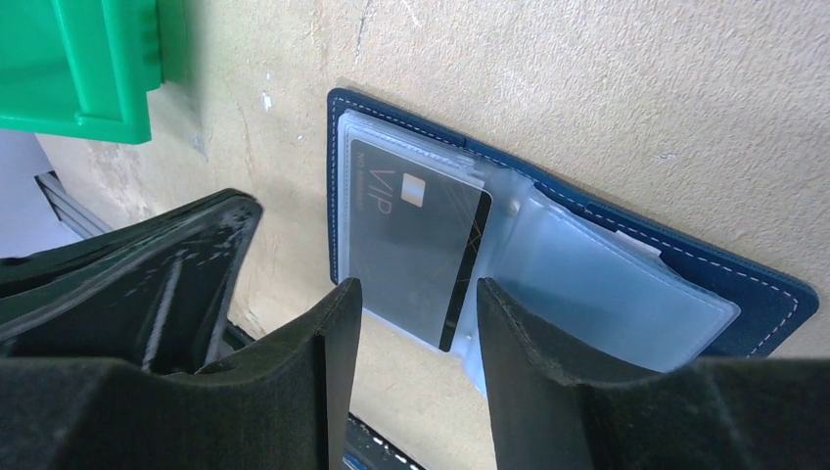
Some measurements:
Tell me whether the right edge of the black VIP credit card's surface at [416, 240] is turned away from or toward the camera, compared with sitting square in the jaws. toward
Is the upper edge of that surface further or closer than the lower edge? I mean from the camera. closer
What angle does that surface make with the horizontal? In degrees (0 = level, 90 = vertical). 3°
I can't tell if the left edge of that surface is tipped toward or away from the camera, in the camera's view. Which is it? away
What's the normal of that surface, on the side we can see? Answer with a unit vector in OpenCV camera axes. (-0.54, 0.50, -0.68)
